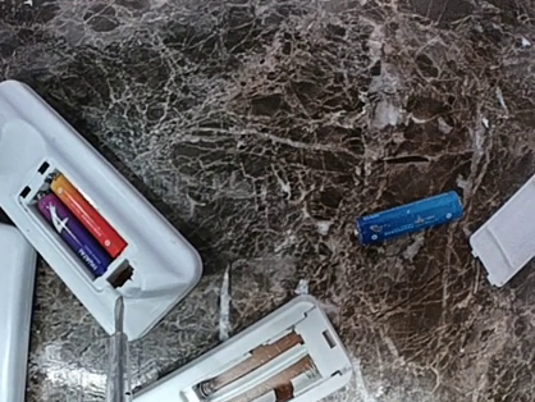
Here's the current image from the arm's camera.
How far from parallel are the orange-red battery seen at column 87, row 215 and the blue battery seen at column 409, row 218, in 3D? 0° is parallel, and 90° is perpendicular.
62 degrees
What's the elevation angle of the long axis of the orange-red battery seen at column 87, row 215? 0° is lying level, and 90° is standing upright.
0 degrees
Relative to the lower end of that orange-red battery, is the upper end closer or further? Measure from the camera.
further
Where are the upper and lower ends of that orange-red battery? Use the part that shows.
column 53, row 178 and column 121, row 252
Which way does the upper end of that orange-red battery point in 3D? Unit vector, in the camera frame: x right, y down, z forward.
[-0.71, -0.70, 0.11]
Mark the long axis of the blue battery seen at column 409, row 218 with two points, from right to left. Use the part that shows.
column 460, row 203 and column 358, row 233
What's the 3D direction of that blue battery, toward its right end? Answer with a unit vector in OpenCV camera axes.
[0.95, -0.30, -0.05]
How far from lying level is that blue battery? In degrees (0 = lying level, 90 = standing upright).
1 degree
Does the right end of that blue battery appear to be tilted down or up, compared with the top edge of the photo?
up
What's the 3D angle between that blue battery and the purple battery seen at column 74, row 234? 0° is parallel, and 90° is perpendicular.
61 degrees
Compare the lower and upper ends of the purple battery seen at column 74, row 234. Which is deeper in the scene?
upper
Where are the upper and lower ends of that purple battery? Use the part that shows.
column 42, row 198 and column 106, row 270
